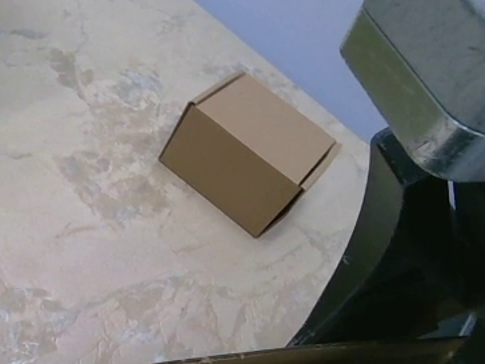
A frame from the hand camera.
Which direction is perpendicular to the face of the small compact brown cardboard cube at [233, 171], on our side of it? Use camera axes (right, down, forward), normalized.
x=-0.36, y=0.37, z=-0.85

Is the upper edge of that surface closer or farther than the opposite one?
closer

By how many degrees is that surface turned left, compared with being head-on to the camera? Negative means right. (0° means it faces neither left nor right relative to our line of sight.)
24

